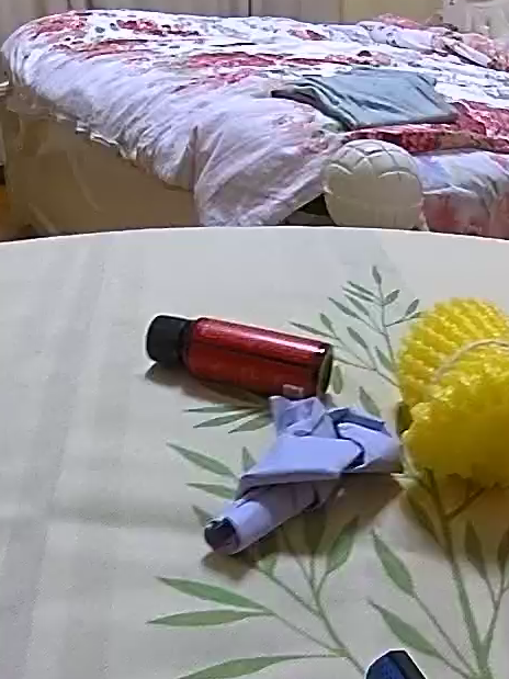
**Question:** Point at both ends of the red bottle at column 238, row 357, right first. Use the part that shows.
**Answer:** column 331, row 377 and column 145, row 340

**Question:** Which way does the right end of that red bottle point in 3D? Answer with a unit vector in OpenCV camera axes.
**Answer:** (0.94, 0.17, -0.31)

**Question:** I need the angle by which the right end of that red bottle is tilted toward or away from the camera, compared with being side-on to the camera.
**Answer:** 19° toward

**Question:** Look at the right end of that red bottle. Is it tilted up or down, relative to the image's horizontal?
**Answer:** down

